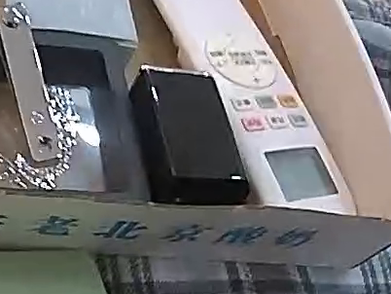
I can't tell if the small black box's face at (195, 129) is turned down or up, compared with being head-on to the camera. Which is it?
Up.
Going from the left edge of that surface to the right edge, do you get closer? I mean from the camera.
No.
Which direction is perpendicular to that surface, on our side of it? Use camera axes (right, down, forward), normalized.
x=0.42, y=-0.56, z=-0.71
